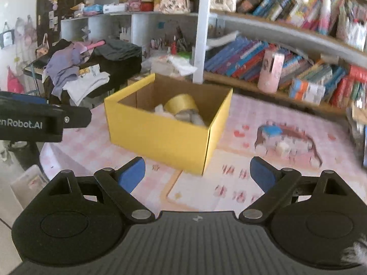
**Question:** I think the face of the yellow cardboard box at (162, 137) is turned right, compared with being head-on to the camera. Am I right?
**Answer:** no

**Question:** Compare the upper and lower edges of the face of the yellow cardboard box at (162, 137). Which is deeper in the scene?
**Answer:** lower

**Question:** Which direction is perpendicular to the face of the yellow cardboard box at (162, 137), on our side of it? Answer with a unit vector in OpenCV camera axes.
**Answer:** x=-0.39, y=0.54, z=-0.75

